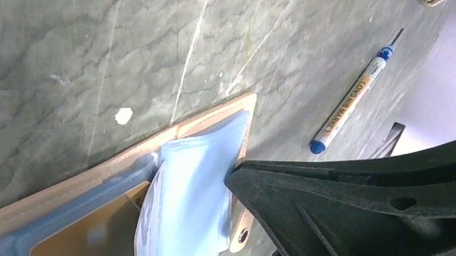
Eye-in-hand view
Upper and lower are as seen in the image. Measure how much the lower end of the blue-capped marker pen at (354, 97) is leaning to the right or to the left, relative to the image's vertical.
Left by 36 degrees.
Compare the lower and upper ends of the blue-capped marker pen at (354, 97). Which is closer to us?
Lower.
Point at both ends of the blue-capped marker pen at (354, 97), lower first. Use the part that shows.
(313, 153) and (403, 29)
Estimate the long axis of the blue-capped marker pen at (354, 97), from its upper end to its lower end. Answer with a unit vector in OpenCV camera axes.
[-0.56, 0.73, -0.39]
